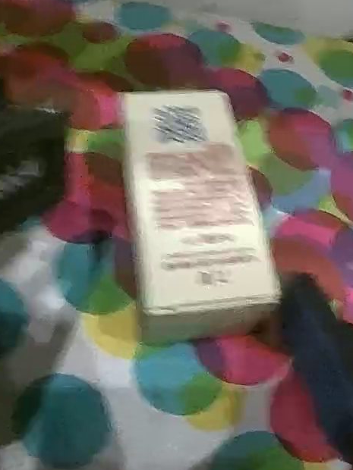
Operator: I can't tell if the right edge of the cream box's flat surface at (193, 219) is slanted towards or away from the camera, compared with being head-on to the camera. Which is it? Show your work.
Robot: Normal (right, down, forward): x=0.10, y=-0.39, z=-0.91
Result: away
